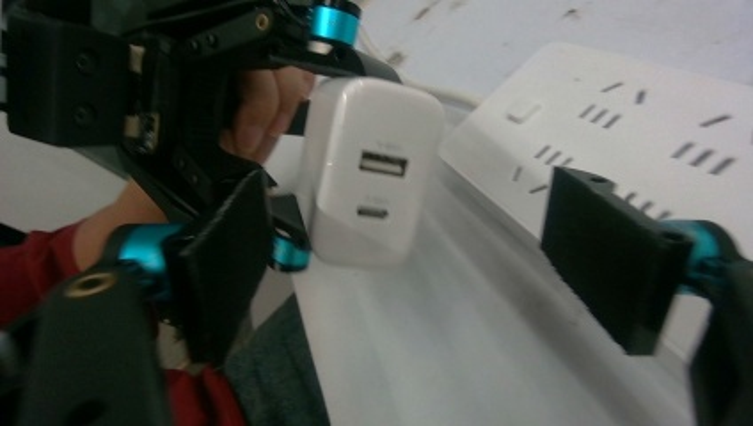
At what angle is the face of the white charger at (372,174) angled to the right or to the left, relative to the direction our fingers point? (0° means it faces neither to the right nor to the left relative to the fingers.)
right by 3°
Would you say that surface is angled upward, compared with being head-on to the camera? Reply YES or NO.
NO
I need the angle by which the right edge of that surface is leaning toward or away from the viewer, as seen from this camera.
away by 3°
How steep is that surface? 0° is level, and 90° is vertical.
64°
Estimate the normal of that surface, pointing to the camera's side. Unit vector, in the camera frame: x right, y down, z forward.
[0.06, 0.26, -0.96]
